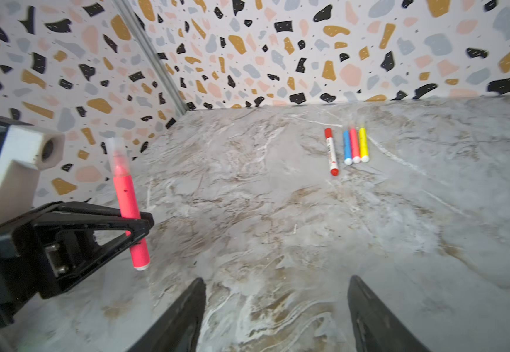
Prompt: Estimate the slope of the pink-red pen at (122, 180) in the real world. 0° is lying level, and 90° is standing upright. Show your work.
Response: Ends: upper (113, 138); lower (132, 221)
Axis, lower to upper (right, down, forward): [-0.12, -0.98, -0.16]
Up: [-0.32, -0.69, -0.65]
Result: 55°.

